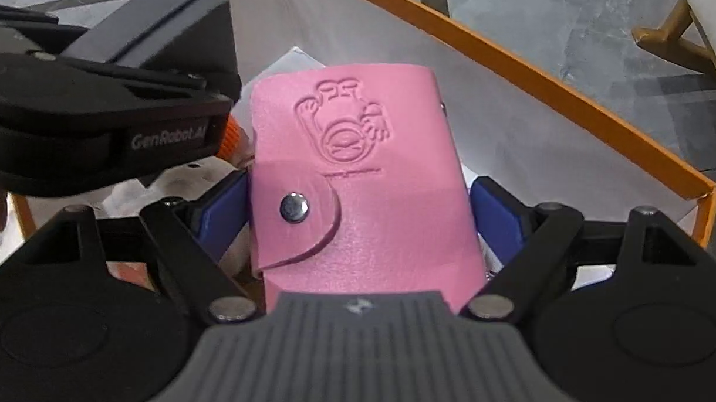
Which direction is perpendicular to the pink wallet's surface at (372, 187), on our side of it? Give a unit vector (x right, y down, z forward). (0.06, -0.29, -0.95)
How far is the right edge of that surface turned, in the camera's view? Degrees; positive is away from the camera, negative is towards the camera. 5
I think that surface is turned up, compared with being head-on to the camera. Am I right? yes
